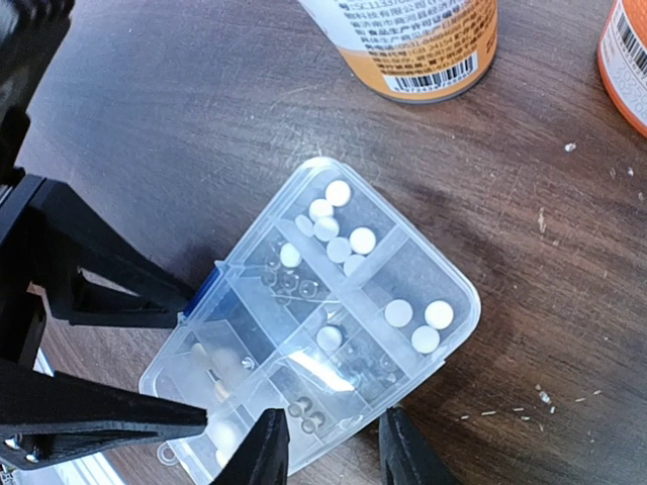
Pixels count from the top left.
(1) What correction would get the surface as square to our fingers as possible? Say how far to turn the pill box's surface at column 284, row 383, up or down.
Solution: turn it down by 28 deg
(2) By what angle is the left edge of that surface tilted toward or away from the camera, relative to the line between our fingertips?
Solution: away by 22 deg
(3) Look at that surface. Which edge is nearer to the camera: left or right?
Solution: right
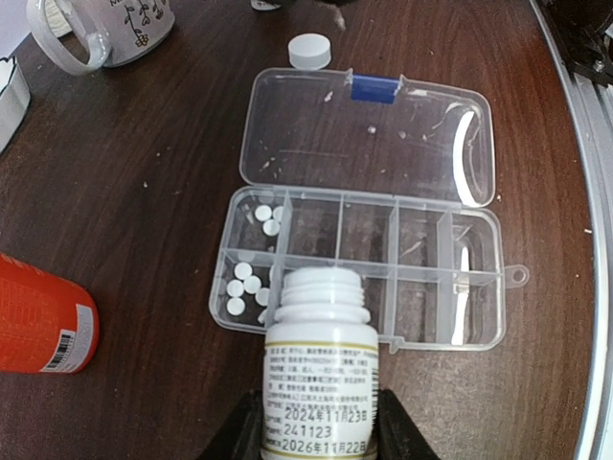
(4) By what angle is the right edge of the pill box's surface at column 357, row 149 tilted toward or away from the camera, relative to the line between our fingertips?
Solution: toward by 3 deg
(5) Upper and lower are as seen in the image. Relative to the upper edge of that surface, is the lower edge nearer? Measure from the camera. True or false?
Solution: true
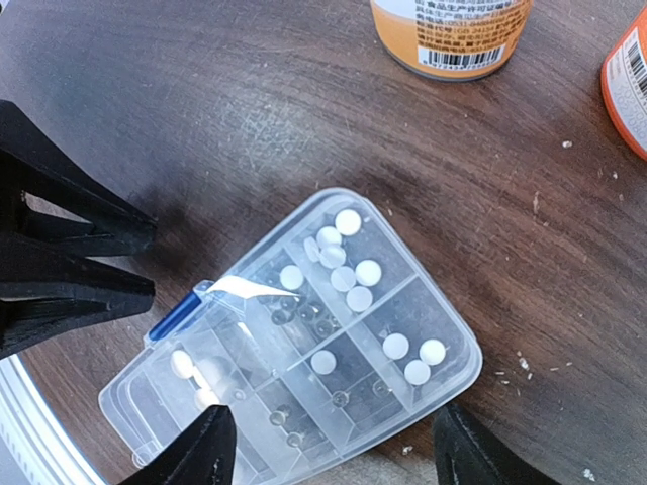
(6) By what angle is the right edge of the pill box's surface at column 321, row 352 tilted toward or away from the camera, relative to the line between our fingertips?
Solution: toward by 14 deg
